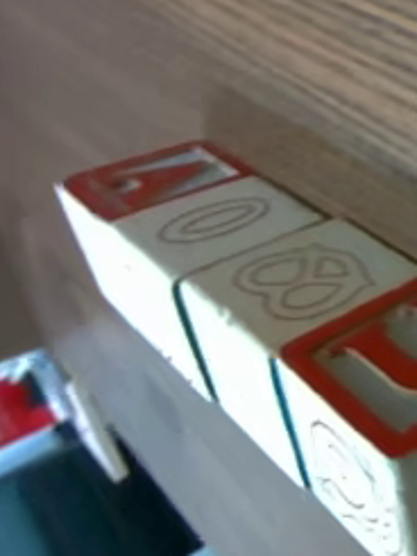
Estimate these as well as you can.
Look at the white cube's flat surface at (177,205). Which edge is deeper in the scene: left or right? left
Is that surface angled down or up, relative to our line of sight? up
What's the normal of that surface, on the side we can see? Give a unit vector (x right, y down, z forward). x=-0.26, y=-0.84, z=-0.48
